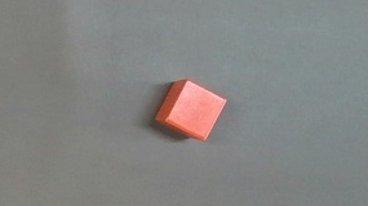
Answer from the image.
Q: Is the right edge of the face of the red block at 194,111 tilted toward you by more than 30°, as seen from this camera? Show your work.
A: Normal (right, down, forward): x=0.30, y=-0.02, z=-0.95
Result: No.
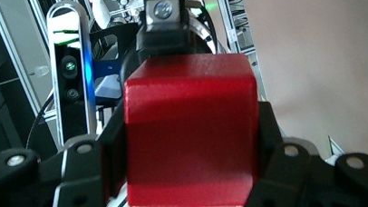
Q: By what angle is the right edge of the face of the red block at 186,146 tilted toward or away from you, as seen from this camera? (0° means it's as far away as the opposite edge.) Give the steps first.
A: Normal (right, down, forward): x=-0.13, y=0.31, z=-0.94
Result: 8° toward.
